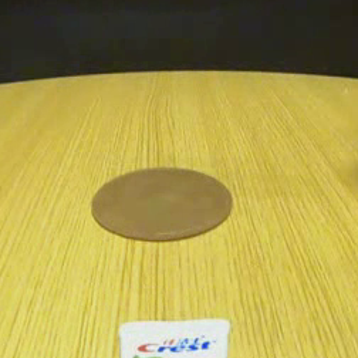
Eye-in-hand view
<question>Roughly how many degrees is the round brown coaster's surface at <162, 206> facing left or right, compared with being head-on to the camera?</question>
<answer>left by 3 deg</answer>
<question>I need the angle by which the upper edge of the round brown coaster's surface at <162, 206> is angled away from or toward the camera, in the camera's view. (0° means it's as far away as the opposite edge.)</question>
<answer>away from the camera by 57 deg</answer>
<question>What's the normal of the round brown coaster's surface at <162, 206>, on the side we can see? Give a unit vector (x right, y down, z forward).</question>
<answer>(-0.01, -0.87, -0.49)</answer>
